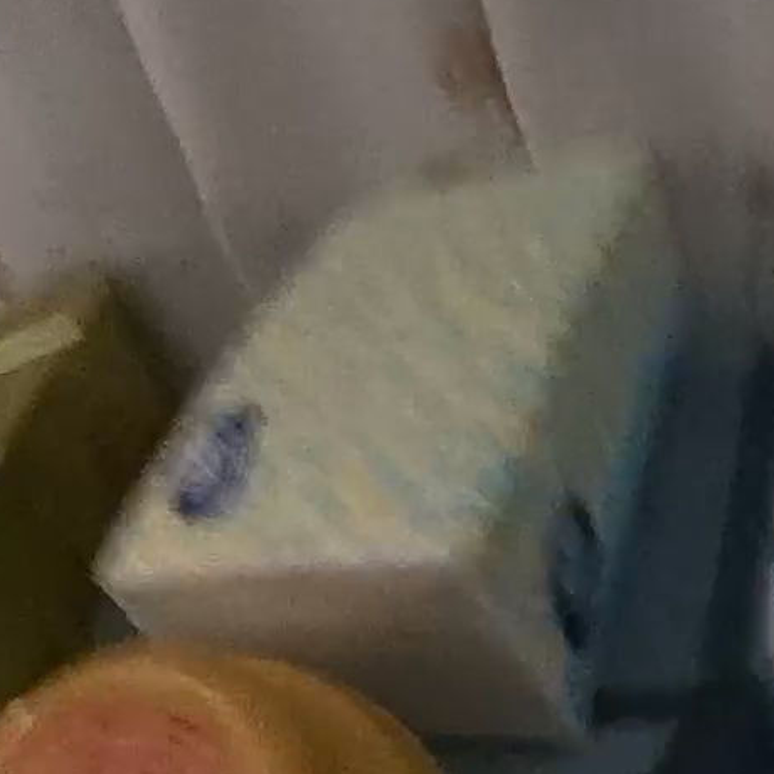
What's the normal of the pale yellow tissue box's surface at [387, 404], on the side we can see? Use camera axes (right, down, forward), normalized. (-0.41, -0.76, -0.50)
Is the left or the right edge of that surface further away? the left edge
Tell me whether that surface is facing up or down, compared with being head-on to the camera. up
